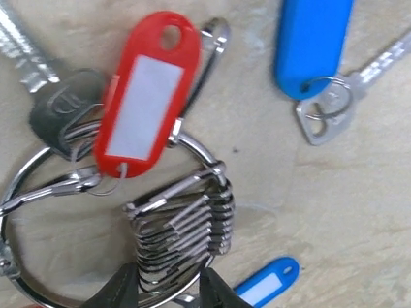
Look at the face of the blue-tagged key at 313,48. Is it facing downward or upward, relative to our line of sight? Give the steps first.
Normal (right, down, forward): [0.30, 0.39, -0.87]
Result: Down

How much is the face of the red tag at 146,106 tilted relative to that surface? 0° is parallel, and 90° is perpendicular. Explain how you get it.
Normal (right, down, forward): [0.38, 0.47, -0.79]
Other normal: [0.30, 0.39, -0.87]
Result: 8°

